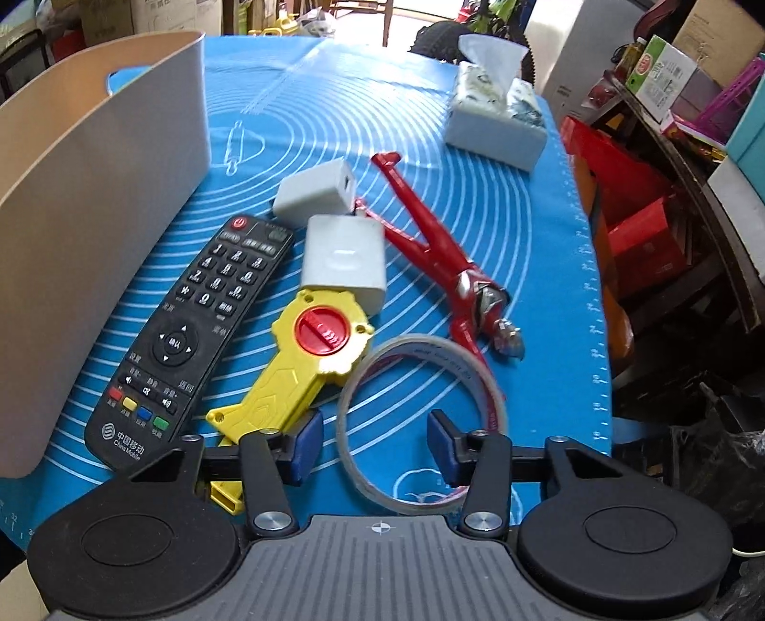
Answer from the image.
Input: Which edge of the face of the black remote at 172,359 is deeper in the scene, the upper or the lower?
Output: the upper edge
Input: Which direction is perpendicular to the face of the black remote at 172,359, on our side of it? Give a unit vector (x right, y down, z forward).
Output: (0.17, -0.54, -0.82)
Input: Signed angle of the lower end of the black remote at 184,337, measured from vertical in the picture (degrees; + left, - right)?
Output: 32
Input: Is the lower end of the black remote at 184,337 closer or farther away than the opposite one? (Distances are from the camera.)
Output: closer
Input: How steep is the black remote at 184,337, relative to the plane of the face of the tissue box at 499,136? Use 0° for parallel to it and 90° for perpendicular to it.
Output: 83 degrees
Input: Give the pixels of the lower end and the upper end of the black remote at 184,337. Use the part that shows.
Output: 113,469 and 273,215
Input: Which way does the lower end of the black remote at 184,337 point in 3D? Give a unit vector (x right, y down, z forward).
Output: (-0.32, 0.76, -0.57)
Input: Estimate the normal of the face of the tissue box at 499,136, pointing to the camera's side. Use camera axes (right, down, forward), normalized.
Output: (-0.22, 0.81, -0.54)
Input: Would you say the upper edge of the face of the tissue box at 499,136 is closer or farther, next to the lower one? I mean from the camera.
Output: closer
